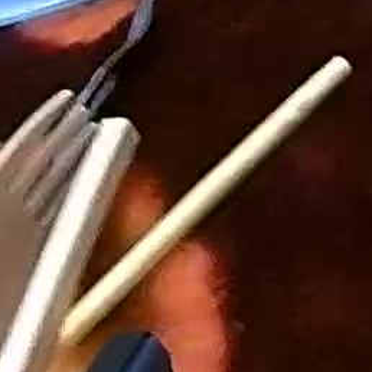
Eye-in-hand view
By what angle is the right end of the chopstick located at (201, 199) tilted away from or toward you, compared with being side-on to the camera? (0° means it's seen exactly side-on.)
7° away from me

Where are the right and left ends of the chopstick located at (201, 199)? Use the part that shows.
(347, 60) and (59, 340)

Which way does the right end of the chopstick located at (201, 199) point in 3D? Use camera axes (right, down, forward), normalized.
[0.72, -0.68, 0.11]

